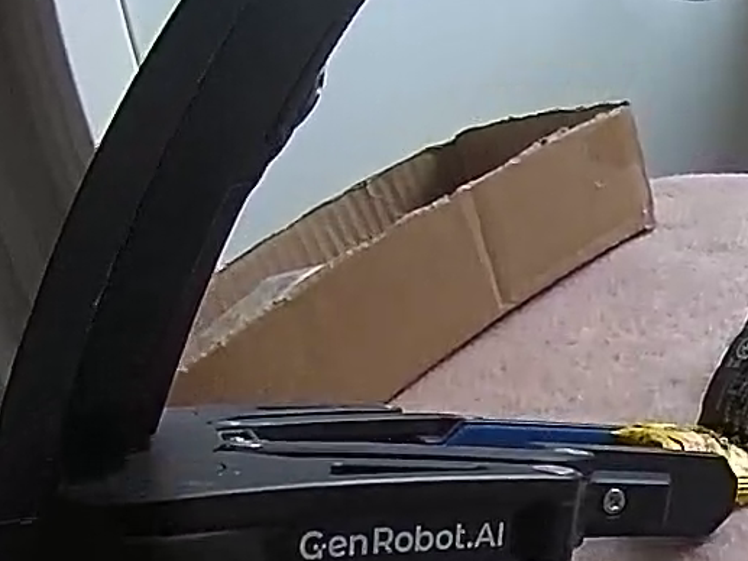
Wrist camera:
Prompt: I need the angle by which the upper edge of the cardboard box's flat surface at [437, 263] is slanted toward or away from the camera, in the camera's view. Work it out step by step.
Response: Normal (right, down, forward): [0.50, 0.07, -0.87]
Result: 5 degrees toward the camera

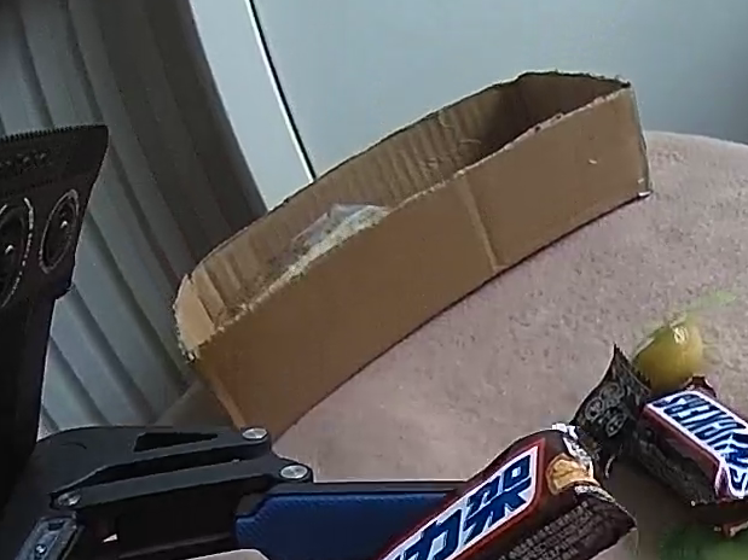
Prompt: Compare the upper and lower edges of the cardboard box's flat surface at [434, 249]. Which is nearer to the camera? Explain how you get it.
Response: Normal (right, down, forward): [0.30, 0.30, -0.90]
Result: the upper edge

